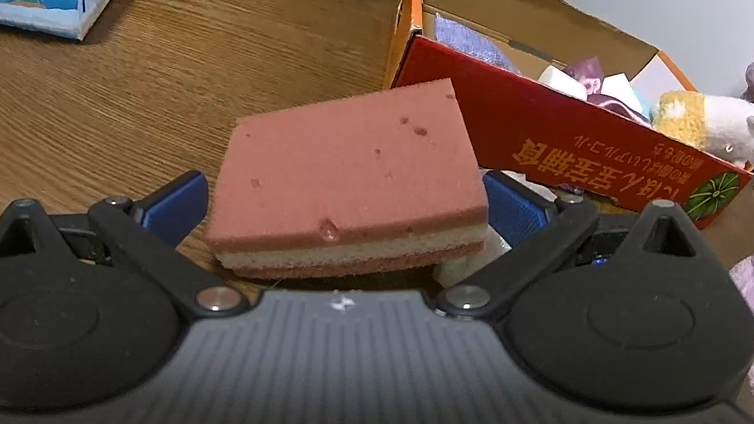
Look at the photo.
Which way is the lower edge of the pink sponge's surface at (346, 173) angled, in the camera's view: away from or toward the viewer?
toward
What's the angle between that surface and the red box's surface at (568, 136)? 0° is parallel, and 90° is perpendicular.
86°
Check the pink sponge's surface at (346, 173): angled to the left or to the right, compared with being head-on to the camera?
left
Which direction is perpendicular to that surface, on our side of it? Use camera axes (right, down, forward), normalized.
(-0.17, -0.56, -0.81)
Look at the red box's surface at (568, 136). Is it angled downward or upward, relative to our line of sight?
down
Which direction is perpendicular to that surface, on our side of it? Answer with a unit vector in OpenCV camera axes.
(-0.13, 0.78, -0.61)
